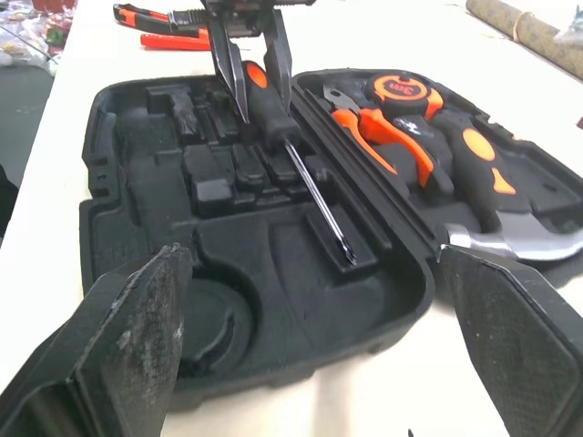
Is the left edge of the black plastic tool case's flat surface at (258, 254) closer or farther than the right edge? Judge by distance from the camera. closer
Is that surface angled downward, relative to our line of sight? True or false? false
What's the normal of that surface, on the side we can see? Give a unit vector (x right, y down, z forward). (0.17, -0.74, -0.65)
